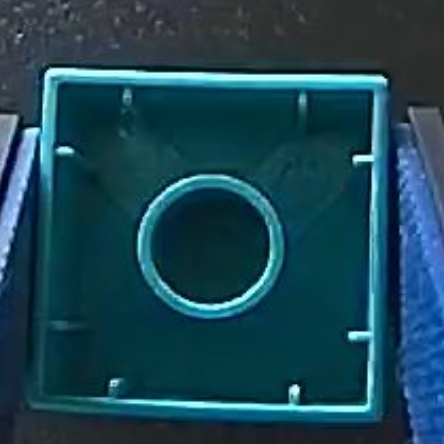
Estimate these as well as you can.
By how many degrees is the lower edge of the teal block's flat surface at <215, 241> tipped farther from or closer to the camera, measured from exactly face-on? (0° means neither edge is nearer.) 3° farther from the camera
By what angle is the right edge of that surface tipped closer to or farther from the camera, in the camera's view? 7° closer to the camera
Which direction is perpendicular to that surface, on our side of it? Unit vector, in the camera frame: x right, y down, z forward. x=-0.11, y=0.03, z=-0.99
